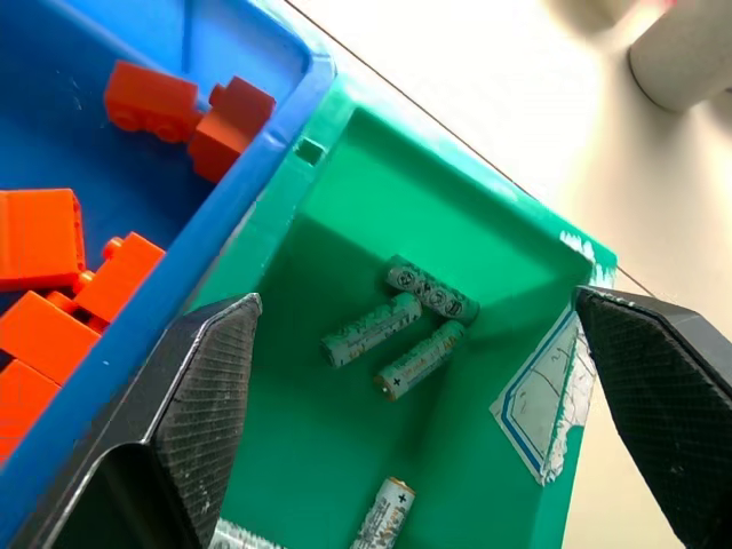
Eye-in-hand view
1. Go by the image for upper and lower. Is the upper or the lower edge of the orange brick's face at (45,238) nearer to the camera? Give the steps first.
Normal (right, down, forward): [0.37, -0.26, -0.89]
Result: Lower
